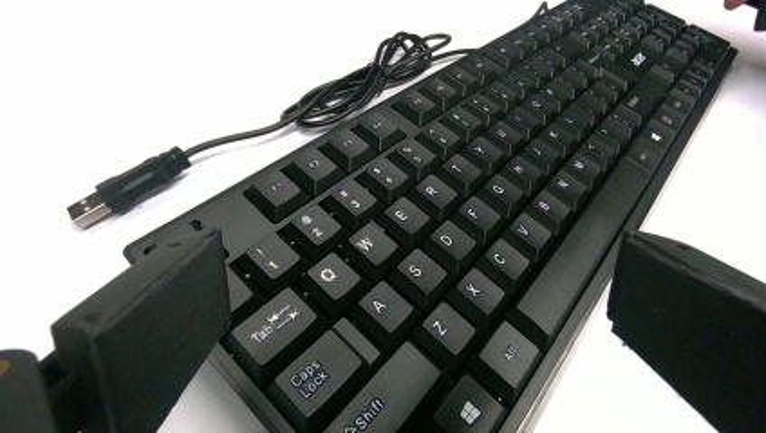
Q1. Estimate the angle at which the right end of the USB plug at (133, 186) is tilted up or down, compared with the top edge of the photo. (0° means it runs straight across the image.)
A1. 31° up

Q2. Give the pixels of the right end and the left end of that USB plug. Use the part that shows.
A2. (185, 154) and (73, 221)

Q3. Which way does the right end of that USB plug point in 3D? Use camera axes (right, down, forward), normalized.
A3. [0.66, -0.60, 0.45]

